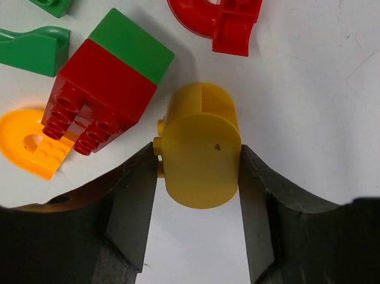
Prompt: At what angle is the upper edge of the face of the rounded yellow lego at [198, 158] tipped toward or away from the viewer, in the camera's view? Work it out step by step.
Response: Normal (right, down, forward): [-0.06, 0.56, -0.83]
Result: Toward by 38 degrees

